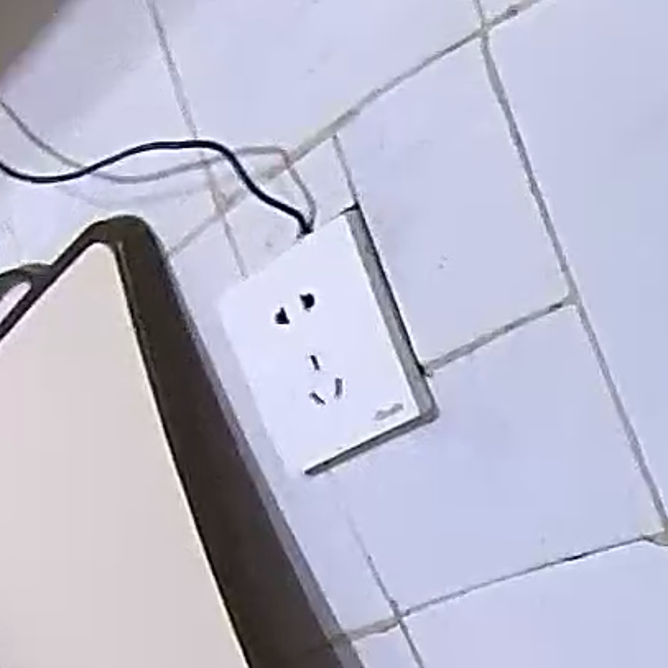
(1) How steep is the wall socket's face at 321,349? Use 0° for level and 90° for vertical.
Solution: 88 degrees
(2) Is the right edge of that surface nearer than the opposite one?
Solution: yep
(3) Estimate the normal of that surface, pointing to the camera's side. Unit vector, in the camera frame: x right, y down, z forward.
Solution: [-0.67, 0.28, -0.69]
